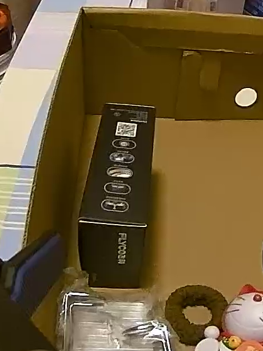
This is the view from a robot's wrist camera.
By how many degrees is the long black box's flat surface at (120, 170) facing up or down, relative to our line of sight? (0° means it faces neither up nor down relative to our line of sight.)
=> up by 44 deg
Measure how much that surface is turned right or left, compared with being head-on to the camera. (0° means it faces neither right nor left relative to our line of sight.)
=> right by 5 deg
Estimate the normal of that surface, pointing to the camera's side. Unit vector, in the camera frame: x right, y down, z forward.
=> (0.08, -0.69, -0.72)
